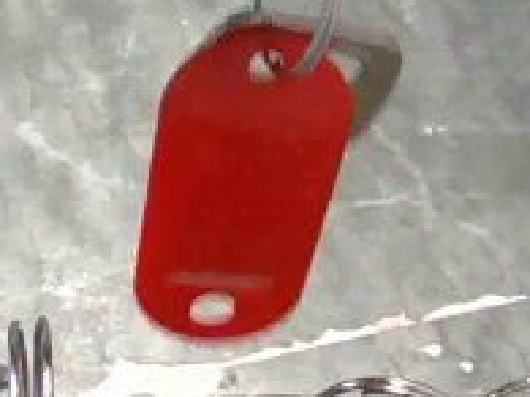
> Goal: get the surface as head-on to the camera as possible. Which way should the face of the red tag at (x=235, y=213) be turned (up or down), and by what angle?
turn it 39° up
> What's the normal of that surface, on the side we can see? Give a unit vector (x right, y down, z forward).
(-0.06, 0.62, -0.78)
